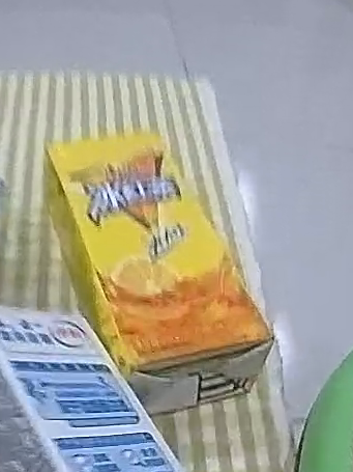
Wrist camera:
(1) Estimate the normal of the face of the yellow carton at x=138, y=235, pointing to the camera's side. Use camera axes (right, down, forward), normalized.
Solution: (0.14, -0.69, -0.71)
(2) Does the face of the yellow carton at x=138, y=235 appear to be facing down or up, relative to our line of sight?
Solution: up
